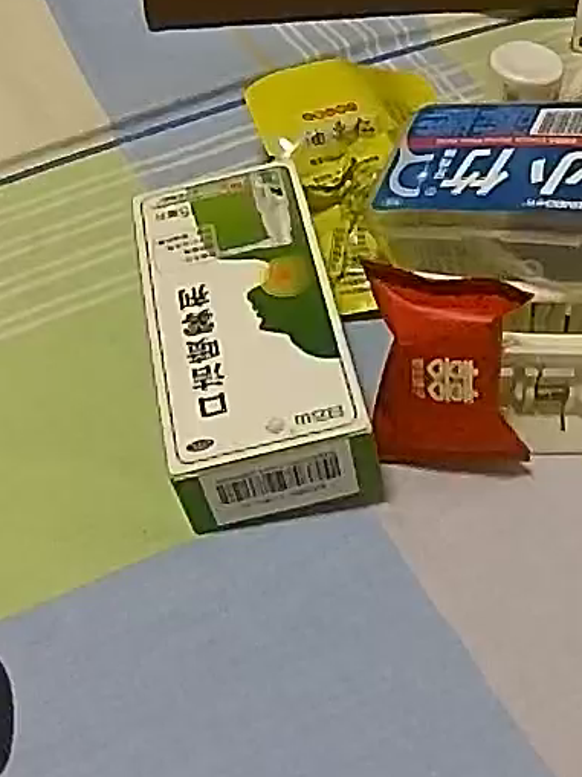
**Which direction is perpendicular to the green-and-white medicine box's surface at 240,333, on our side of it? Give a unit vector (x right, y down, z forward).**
x=-0.14, y=-0.59, z=-0.79

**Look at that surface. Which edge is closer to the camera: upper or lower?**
lower

